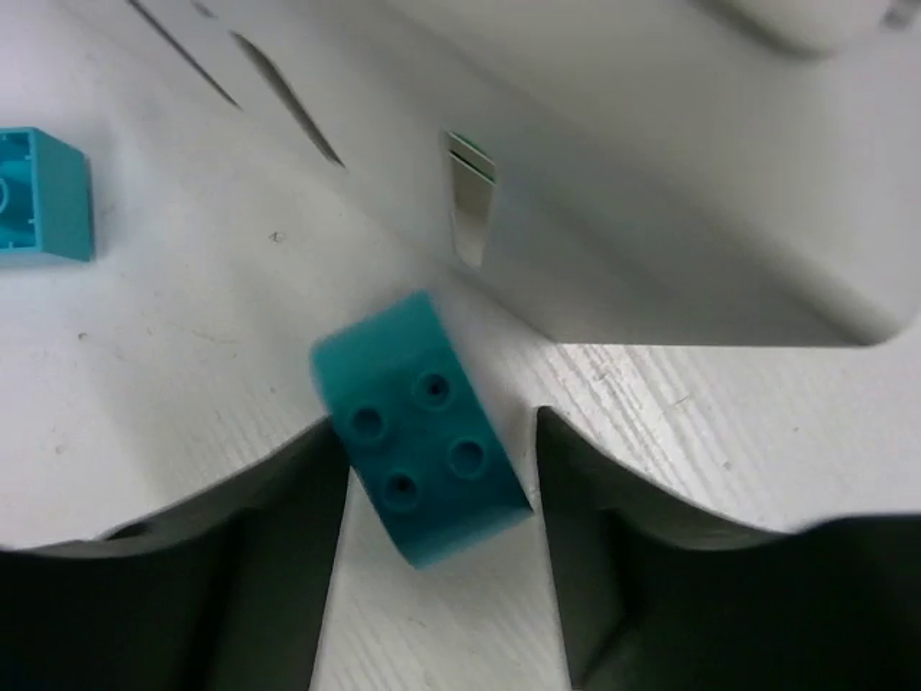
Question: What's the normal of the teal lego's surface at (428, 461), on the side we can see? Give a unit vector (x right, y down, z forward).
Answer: x=0.01, y=-0.04, z=-1.00

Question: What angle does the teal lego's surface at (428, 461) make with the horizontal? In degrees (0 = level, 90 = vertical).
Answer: 2°.

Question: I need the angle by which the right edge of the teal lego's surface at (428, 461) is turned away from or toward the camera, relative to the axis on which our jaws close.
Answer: Away by 1°.

